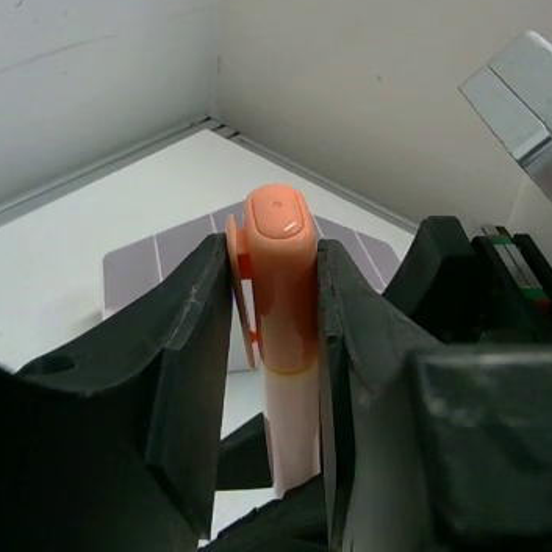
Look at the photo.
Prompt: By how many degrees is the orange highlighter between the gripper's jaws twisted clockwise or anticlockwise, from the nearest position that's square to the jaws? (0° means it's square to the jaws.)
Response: anticlockwise by 2 degrees

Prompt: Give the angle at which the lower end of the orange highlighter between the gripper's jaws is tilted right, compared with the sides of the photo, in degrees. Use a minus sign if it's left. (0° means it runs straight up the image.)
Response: 5

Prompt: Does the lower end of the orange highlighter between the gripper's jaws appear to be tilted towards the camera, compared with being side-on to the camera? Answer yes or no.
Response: no

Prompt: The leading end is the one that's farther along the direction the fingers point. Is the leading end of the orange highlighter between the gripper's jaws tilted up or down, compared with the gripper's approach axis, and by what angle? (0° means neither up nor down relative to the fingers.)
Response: up by 73 degrees

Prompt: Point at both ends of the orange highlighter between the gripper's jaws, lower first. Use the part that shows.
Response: column 298, row 494 and column 272, row 185

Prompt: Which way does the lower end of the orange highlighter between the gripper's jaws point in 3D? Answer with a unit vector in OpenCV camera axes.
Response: x=0.07, y=0.74, z=0.67

